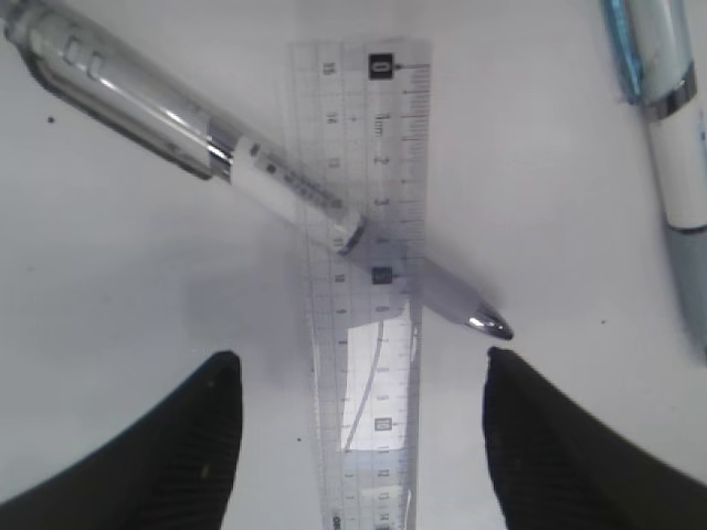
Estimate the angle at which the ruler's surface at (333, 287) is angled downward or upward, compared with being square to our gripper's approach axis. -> 1 degree down.
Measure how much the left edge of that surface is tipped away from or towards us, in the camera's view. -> 4 degrees towards.
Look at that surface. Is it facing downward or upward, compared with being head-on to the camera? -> Down.
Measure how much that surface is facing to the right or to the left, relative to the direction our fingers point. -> 6 degrees right.
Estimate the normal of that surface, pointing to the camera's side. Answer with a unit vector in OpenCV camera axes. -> x=0.10, y=0.40, z=-0.91
